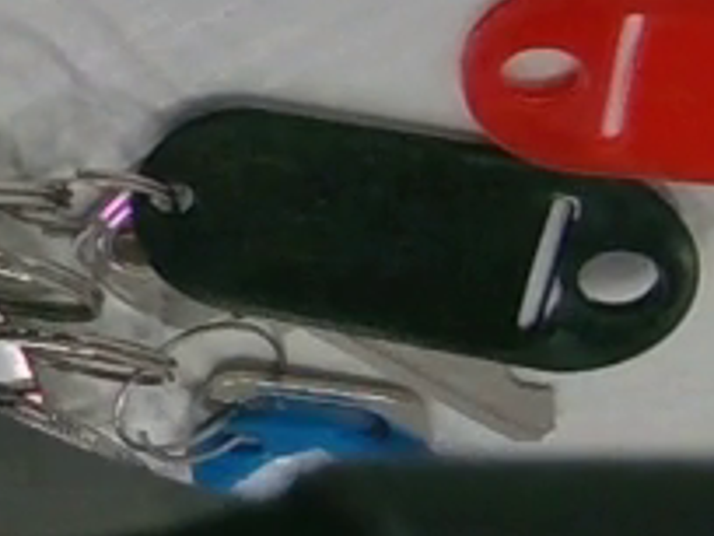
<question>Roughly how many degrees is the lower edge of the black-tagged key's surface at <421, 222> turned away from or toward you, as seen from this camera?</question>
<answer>31 degrees away.</answer>
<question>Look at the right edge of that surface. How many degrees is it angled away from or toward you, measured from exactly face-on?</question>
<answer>9 degrees away.</answer>
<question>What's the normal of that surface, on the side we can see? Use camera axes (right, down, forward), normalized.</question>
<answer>x=0.10, y=0.53, z=-0.84</answer>
